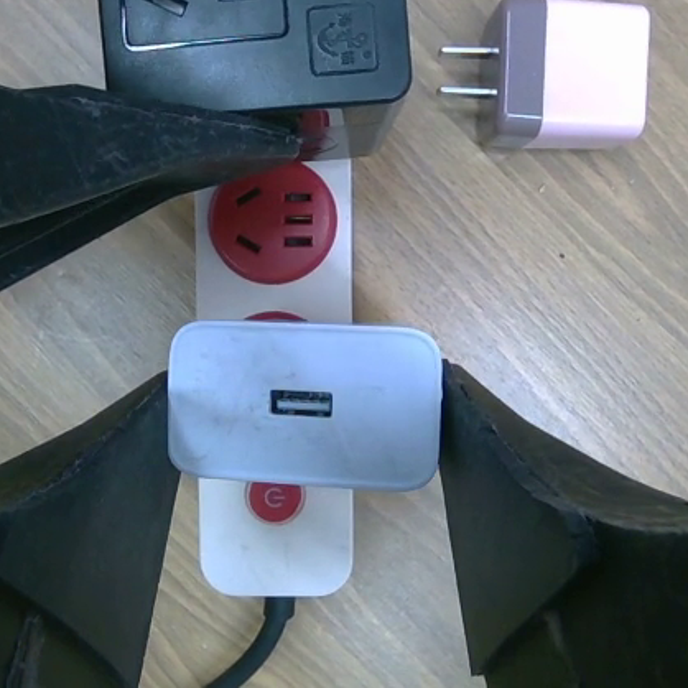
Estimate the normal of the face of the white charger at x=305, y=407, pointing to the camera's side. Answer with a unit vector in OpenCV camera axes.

(-0.05, 0.04, -1.00)

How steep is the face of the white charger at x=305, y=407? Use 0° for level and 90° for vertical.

4°

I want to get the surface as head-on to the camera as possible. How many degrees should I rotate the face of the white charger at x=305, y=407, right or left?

Turn it right by 6°

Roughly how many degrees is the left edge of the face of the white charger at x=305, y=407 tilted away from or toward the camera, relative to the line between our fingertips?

Away by 3°

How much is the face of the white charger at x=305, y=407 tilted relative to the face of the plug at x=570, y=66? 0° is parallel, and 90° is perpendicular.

6°

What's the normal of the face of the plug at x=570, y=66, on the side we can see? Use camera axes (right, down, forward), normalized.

(0.03, 0.10, -0.99)

